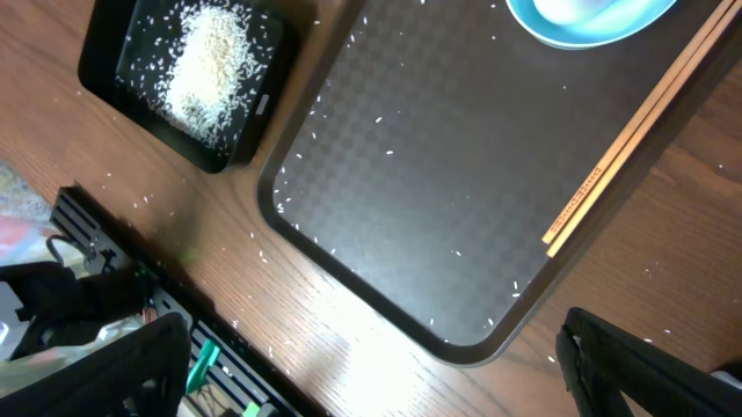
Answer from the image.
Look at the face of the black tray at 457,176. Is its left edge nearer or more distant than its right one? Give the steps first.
Normal (right, down, forward): x=-0.36, y=0.07, z=-0.93
Result: more distant
